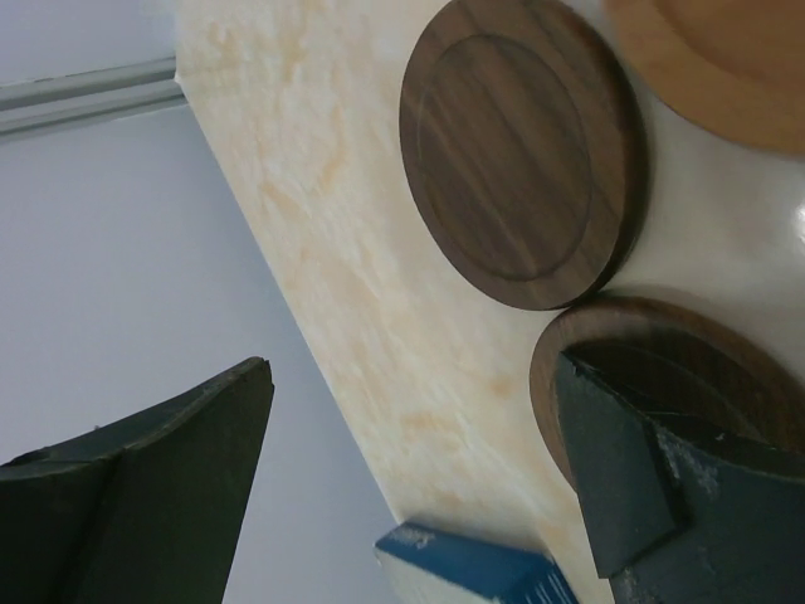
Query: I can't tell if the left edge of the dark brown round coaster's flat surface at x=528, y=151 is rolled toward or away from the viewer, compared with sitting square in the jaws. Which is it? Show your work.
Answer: Normal (right, down, forward): x=-0.80, y=0.38, z=-0.46
Line between the fingertips: x=1.00, y=0.00, z=-0.03
Result: Away.
